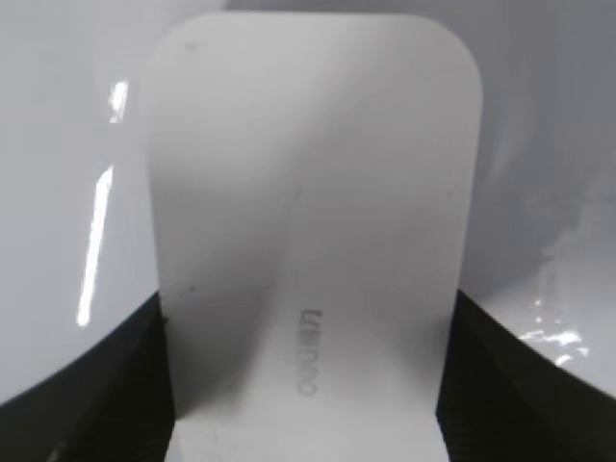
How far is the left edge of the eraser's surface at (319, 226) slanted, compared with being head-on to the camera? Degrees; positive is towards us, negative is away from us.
2

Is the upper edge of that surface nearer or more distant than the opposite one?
Nearer

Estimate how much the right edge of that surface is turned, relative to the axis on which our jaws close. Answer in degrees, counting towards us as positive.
1

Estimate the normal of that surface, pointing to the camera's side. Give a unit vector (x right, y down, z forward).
x=0.01, y=0.33, z=-0.94

